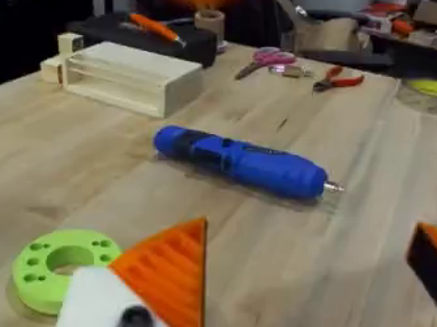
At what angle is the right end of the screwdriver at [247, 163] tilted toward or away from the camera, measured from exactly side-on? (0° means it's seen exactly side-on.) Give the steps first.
Ends: right [342, 192]; left [155, 135]
Axis, left to right (right, down, forward): [0.89, 0.27, -0.38]
Result: toward by 20 degrees

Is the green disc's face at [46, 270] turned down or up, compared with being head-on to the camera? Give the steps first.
Normal (right, down, forward): [0.09, -0.87, -0.48]
Result: up

